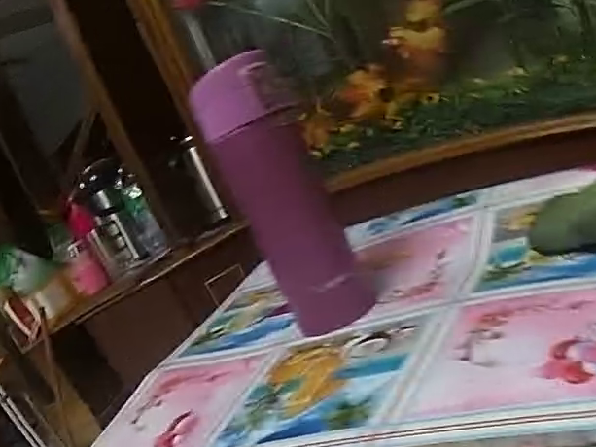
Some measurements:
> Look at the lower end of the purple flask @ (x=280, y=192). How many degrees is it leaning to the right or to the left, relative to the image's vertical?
24° to the right.
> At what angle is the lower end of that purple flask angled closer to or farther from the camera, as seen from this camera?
8° farther from the camera.
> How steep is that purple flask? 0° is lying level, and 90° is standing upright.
87°.
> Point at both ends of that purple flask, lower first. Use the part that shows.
(x=340, y=327) and (x=224, y=61)
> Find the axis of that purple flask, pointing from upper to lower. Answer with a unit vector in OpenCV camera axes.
x=0.40, y=0.89, z=0.20
